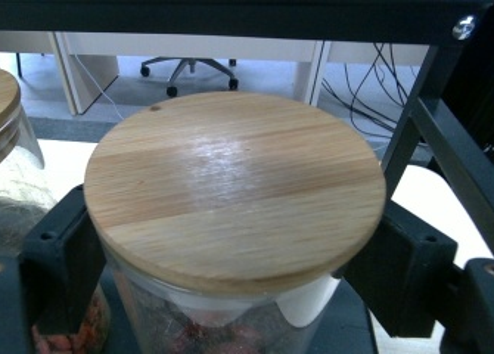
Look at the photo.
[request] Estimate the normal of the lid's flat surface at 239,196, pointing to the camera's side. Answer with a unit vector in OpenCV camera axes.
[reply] x=0.09, y=-0.75, z=-0.66
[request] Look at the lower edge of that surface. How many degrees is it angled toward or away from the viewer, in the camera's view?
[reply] 45 degrees toward the viewer
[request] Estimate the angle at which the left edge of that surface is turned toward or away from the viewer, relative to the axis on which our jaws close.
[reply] 2 degrees away from the viewer
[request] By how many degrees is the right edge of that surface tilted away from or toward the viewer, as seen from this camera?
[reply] 6 degrees away from the viewer
